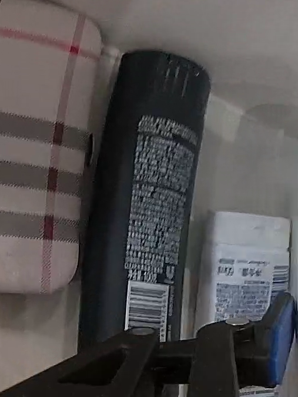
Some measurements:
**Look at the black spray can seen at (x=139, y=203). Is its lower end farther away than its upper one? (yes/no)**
No.

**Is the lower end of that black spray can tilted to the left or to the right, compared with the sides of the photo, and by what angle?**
7 deg to the left.

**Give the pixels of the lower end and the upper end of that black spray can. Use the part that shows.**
(x=129, y=355) and (x=166, y=51)

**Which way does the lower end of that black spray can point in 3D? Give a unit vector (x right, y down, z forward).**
x=-0.12, y=0.97, z=-0.23

